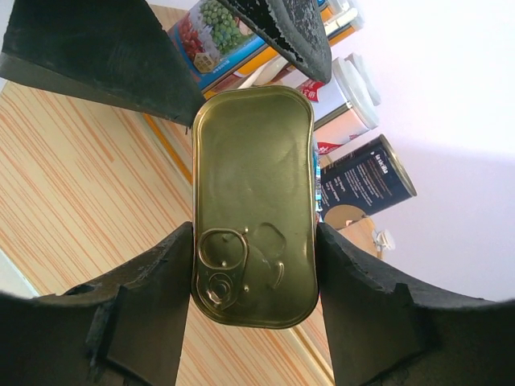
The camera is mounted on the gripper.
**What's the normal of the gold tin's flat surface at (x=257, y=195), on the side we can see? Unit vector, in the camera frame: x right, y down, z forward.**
(-0.21, -0.18, -0.96)

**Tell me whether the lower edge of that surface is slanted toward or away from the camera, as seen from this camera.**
Toward

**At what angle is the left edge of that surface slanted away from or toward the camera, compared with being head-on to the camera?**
13° away

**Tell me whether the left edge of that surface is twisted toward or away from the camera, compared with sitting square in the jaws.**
Away

